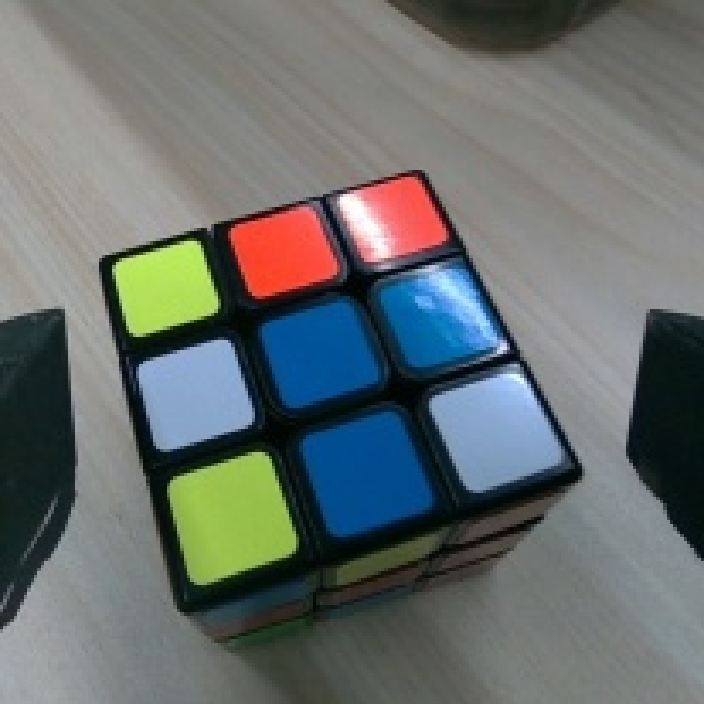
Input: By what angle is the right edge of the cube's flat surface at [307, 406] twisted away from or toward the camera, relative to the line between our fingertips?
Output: 4 deg toward the camera.
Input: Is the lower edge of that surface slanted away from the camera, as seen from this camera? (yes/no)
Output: No.
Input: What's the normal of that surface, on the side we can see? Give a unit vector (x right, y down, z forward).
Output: [0.02, -0.43, -0.90]
